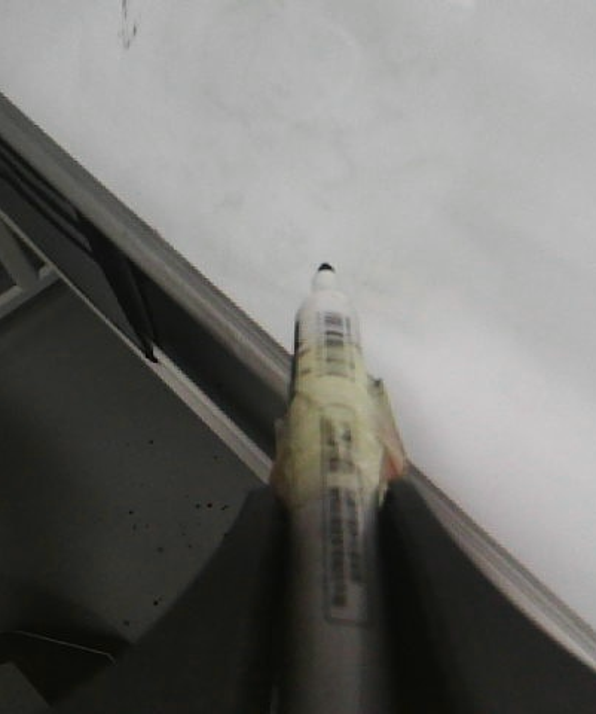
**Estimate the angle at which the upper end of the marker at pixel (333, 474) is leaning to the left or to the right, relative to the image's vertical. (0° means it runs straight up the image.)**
To the left by 2 degrees.

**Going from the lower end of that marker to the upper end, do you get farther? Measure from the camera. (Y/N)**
Y

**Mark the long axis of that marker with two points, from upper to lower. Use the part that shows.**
(326, 263) and (341, 712)

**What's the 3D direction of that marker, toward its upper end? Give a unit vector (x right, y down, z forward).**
[0.02, -0.56, 0.83]

